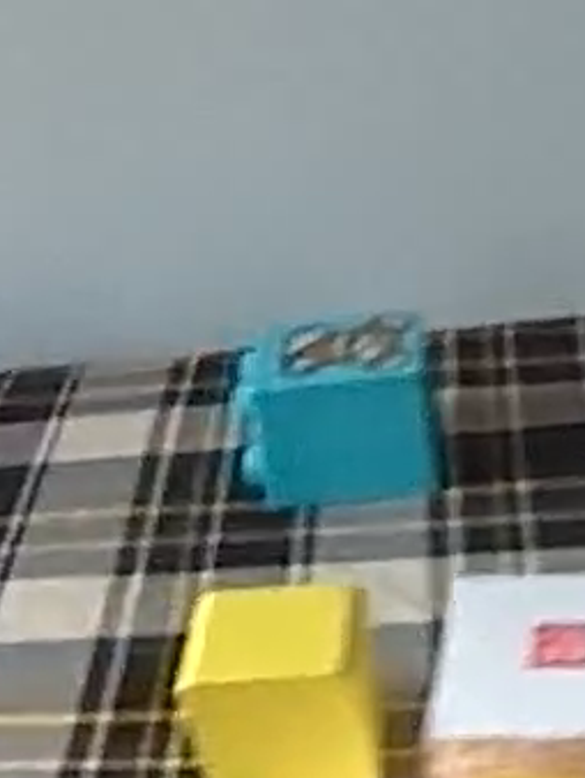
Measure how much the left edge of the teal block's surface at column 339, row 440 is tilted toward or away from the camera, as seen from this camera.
4° away from the camera
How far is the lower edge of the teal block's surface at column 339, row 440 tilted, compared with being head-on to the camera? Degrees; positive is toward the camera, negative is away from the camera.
-26
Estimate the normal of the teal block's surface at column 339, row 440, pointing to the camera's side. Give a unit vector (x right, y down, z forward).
[-0.09, 0.40, -0.91]
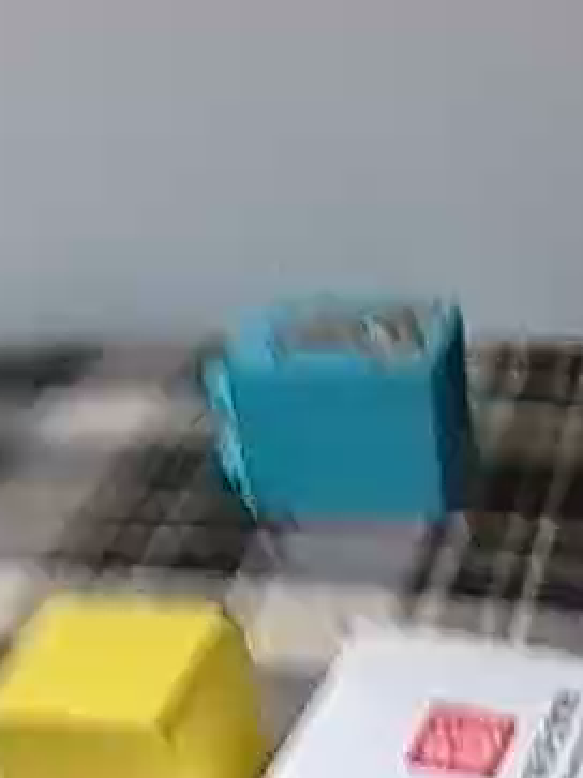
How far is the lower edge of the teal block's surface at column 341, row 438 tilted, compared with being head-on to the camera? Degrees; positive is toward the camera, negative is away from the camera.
-16
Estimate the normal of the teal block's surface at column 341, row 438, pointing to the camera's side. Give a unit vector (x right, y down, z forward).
[-0.30, 0.24, -0.92]
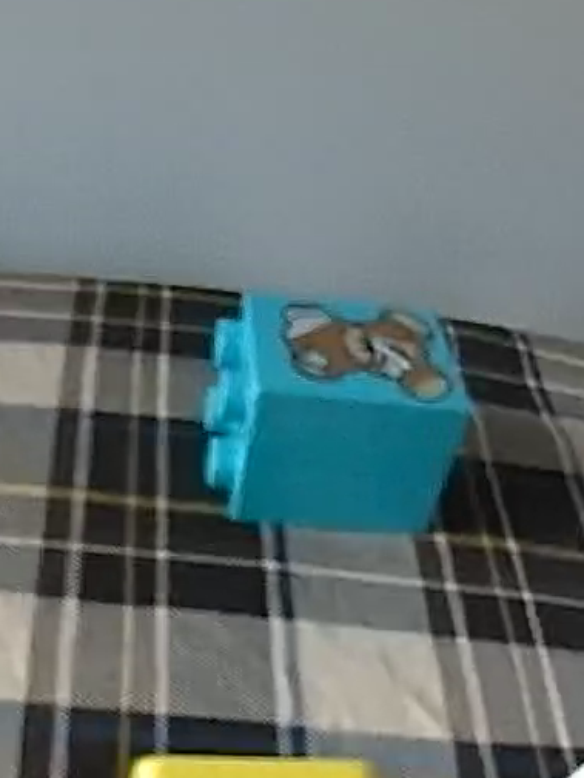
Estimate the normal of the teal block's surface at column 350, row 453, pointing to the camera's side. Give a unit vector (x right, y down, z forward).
[0.08, 0.57, -0.82]
